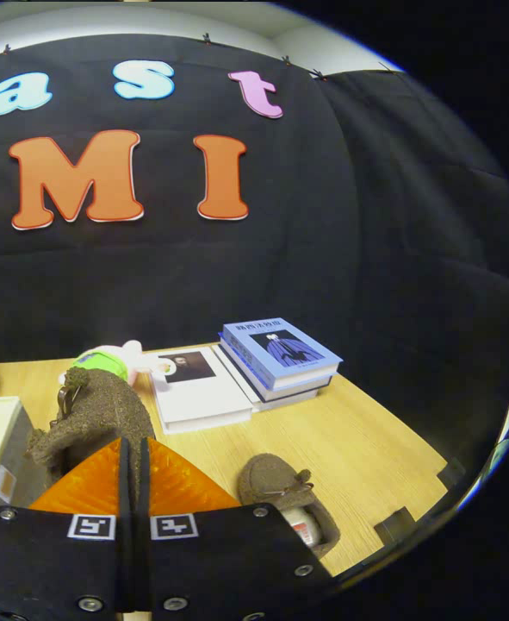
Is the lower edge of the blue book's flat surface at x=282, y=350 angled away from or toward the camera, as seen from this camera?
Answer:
toward the camera
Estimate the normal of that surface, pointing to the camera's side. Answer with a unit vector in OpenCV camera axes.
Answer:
(0.05, -0.92, -0.38)
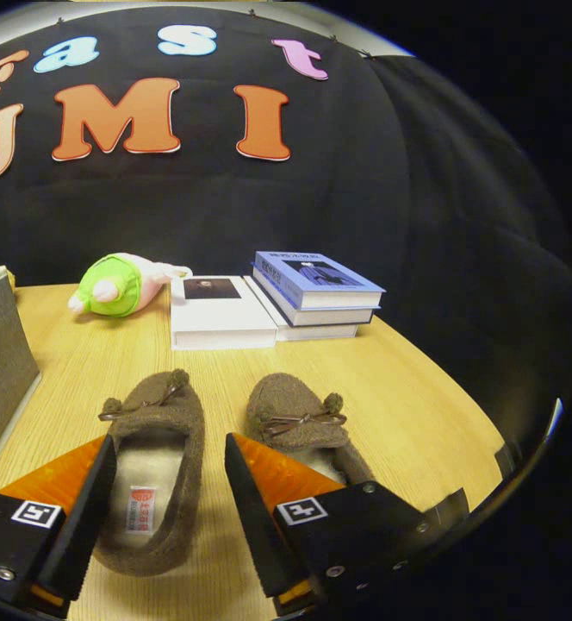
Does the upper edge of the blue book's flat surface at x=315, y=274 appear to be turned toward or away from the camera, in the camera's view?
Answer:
away from the camera
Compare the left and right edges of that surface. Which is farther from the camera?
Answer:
the right edge
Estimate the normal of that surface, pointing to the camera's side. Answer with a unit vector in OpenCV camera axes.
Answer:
(0.14, -0.88, -0.45)
